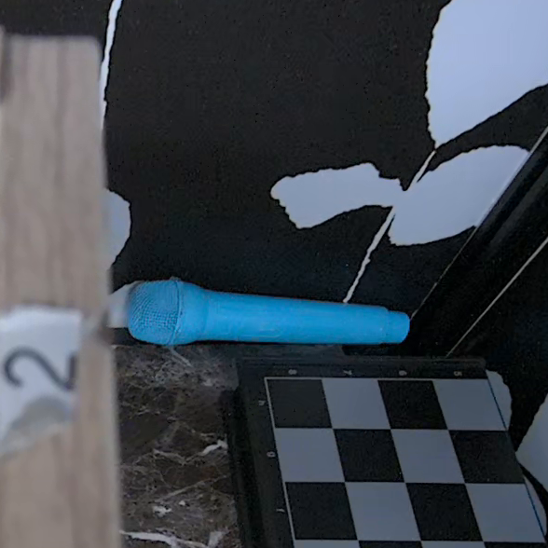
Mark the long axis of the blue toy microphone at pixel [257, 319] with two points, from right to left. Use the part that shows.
[407, 330] and [124, 309]
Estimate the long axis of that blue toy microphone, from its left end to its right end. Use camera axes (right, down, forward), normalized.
x=0.88, y=0.12, z=0.46
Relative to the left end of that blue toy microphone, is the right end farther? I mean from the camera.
Yes.
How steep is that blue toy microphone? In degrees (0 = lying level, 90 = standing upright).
9 deg.
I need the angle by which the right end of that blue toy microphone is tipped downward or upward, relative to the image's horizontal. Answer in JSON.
{"direction": "down", "degrees": 4}
